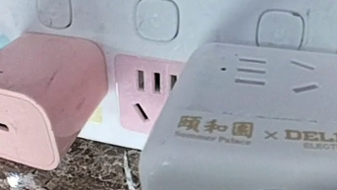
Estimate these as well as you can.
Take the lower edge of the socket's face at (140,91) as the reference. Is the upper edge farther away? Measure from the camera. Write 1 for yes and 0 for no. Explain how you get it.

Normal (right, down, forward): [-0.26, 0.48, -0.84]
Result: 0

